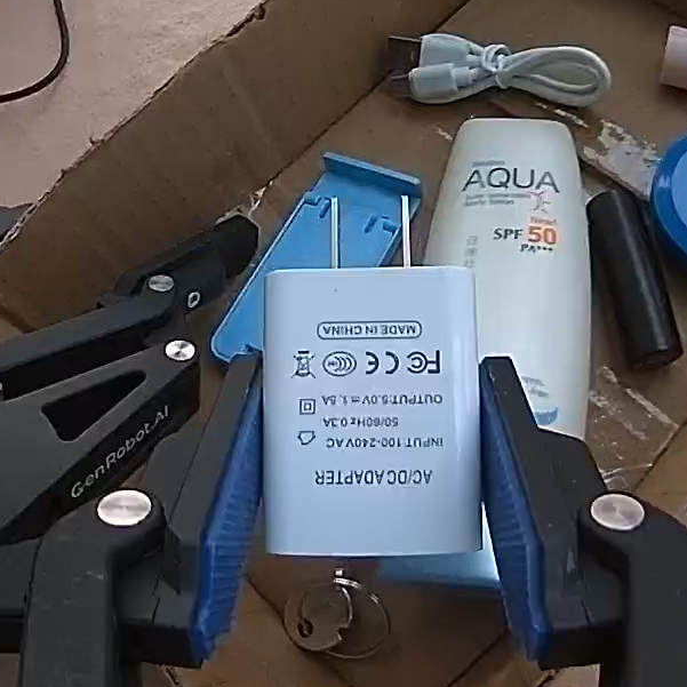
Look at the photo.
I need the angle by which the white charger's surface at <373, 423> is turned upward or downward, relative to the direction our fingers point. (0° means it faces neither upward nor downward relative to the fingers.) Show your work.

Normal (right, down, forward): (-0.08, -0.16, -0.98)
Fingers: (0.03, -0.45, 0.89)
Result: 36° up

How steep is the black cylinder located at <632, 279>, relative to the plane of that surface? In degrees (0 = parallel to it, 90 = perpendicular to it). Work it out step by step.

Ends: upper <606, 191>; lower <656, 368>
Axis, lower to upper (right, down, forward): (-0.07, -0.93, 0.37)
Other normal: (-0.08, -0.16, -0.98)
Result: 12°

